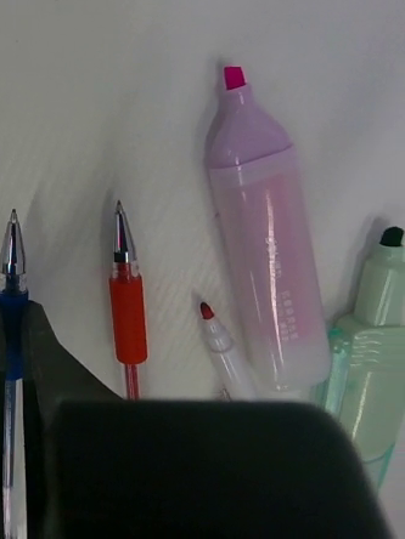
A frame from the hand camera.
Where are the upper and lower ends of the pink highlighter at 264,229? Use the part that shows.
230,64 and 297,399
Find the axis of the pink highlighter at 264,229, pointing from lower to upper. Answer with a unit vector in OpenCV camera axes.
[-0.20, -0.90, -0.38]
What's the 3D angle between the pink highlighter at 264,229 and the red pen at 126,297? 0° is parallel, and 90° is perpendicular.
11°
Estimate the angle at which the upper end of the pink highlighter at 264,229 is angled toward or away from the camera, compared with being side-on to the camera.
21° toward
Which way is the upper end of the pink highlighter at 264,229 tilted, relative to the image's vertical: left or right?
left
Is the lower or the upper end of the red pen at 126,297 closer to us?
upper
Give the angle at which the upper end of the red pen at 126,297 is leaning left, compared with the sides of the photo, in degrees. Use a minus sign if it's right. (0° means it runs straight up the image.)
4
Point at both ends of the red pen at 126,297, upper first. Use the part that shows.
119,200 and 133,398
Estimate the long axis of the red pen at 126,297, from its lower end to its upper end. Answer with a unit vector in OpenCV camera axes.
[-0.02, -0.95, -0.31]
